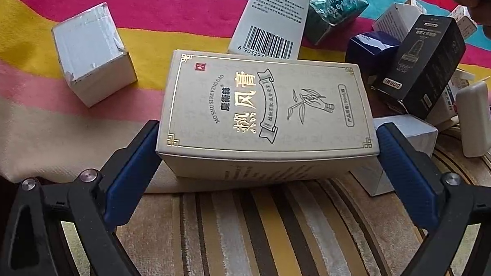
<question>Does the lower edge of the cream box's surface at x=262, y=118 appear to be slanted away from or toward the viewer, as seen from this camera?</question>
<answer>Toward the viewer.</answer>
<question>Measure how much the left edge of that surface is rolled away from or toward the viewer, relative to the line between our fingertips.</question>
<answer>8° toward the viewer.</answer>
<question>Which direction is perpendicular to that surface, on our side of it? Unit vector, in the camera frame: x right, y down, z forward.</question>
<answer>(0.07, -0.27, -0.96)</answer>
